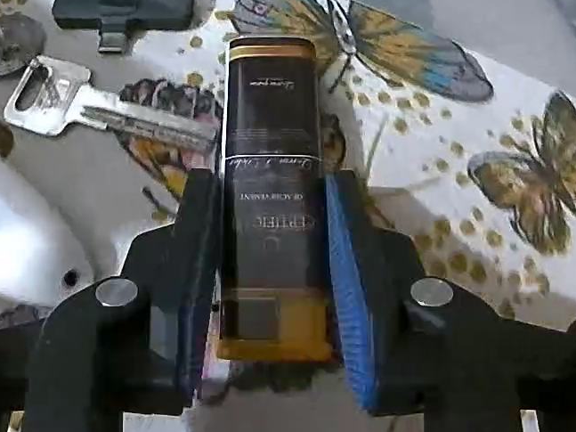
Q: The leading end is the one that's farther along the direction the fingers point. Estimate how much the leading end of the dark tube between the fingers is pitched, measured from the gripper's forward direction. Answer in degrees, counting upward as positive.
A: 39
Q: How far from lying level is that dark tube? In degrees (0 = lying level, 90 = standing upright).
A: 2°
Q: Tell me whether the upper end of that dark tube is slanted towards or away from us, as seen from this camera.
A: Away
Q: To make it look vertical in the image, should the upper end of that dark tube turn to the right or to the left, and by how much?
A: 0°
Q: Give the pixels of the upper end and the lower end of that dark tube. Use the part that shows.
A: <272, 35> and <270, 365>
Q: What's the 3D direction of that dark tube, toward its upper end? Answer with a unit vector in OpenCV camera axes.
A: (-0.01, -0.94, 0.34)
